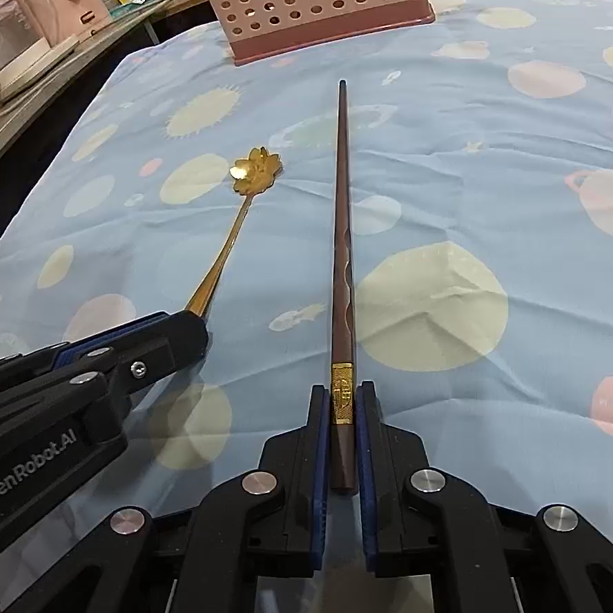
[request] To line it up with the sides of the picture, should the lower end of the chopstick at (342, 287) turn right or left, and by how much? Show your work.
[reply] Ends: lower (342, 494); upper (343, 81)
Result: 0 deg
